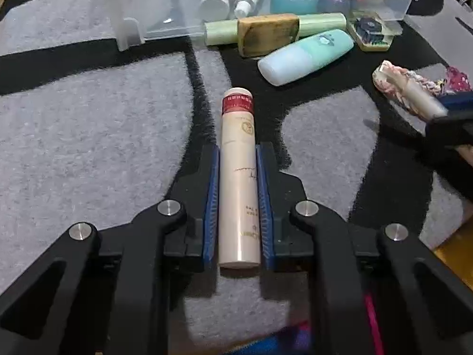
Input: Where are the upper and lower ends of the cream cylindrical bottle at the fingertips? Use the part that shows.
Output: x=236, y=87 and x=241, y=275
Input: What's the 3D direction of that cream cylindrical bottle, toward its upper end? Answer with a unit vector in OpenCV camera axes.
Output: x=-0.02, y=-0.86, z=0.51
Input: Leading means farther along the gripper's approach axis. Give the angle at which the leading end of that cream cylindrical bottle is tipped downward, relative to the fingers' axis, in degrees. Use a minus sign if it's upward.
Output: -24
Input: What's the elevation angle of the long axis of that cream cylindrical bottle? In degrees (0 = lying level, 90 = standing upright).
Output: 4°.
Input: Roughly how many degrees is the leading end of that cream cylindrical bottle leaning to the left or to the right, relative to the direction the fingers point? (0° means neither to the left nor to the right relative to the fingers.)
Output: 1° to the left.
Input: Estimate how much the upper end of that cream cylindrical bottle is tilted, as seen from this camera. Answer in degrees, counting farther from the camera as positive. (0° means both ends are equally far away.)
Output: 34
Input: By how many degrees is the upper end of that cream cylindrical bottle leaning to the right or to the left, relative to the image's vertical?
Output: 2° to the left.
